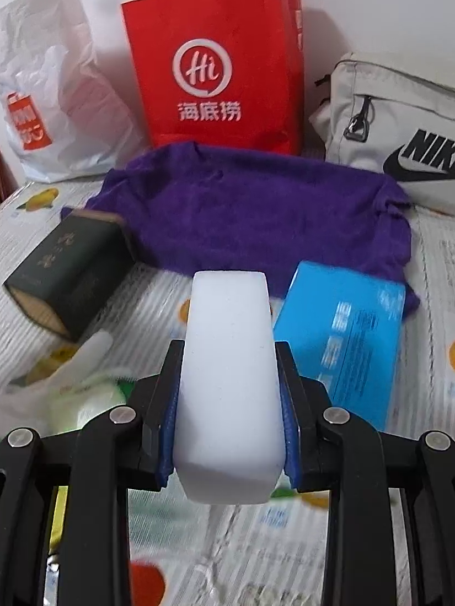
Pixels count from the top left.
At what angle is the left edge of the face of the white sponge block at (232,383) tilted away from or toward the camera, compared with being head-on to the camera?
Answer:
1° away
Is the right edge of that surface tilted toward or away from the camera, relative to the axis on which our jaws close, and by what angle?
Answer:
1° toward
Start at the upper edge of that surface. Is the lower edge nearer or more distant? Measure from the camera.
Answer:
nearer
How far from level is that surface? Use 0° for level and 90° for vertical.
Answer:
8°
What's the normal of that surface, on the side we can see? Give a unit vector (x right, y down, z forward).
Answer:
x=-0.02, y=-0.72, z=-0.69
